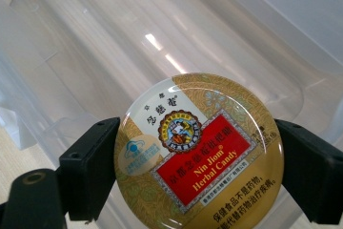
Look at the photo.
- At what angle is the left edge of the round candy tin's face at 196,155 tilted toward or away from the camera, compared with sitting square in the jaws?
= Away by 2°.
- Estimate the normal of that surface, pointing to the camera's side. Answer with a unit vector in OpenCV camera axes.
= x=-0.03, y=-0.22, z=-0.98
